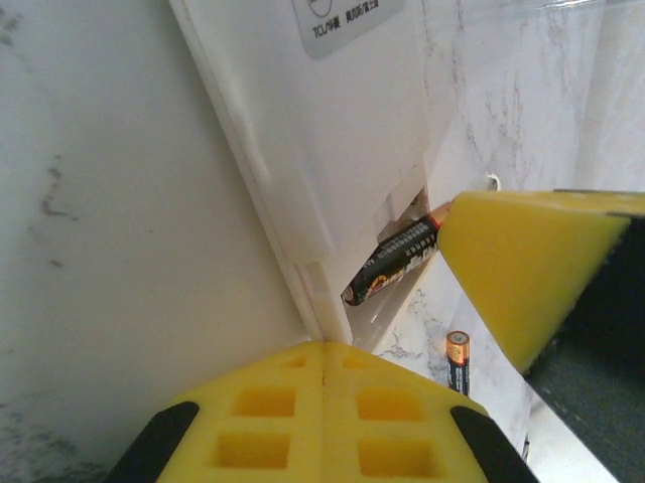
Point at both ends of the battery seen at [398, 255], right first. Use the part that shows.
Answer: [454, 207] and [345, 301]
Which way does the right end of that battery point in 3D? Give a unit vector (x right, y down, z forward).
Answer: [0.72, -0.53, 0.46]
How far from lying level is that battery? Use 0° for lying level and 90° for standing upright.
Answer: 13 degrees.
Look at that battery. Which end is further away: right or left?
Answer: The right end.
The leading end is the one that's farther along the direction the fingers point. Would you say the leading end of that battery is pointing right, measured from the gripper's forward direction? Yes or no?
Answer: Yes.
